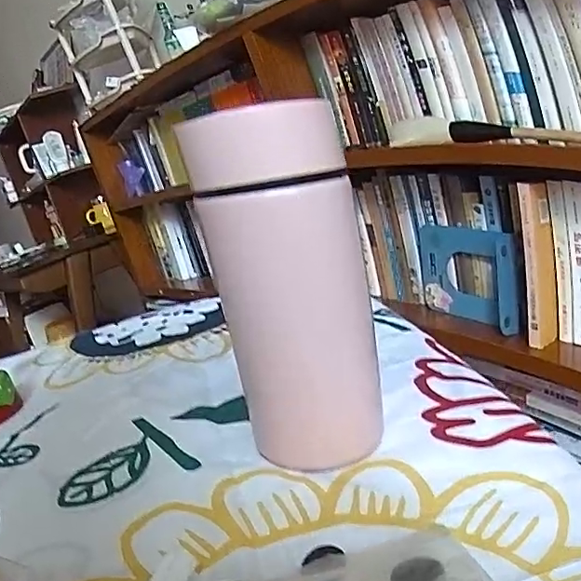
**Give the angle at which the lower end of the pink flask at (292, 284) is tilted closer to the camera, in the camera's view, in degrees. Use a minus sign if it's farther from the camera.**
-18

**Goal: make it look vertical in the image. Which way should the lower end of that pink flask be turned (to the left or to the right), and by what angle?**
turn it 12 degrees to the left

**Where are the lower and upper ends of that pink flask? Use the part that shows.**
(324, 469) and (245, 106)

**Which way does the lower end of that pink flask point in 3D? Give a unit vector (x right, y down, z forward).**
x=0.17, y=0.94, z=0.28

